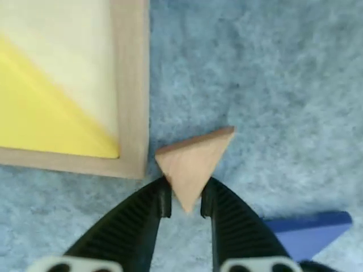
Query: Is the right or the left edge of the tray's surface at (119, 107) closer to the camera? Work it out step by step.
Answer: Normal (right, down, forward): x=-0.12, y=0.45, z=-0.88
Result: Right
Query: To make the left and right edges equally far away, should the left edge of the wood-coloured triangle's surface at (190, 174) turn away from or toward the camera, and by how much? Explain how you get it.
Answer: Normal (right, down, forward): x=-0.08, y=0.47, z=-0.88
Result: Turn it toward the camera by 4 degrees
